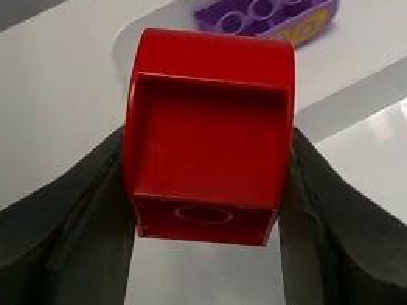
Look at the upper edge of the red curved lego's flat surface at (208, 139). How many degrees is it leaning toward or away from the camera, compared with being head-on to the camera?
away by 1 degree
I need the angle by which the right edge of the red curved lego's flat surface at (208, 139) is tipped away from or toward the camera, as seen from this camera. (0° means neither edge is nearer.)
0 degrees
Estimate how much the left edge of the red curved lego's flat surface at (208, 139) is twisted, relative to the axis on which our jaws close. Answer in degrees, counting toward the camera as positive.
3
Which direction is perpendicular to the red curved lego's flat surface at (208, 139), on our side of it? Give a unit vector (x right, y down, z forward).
[0.00, 0.01, -1.00]
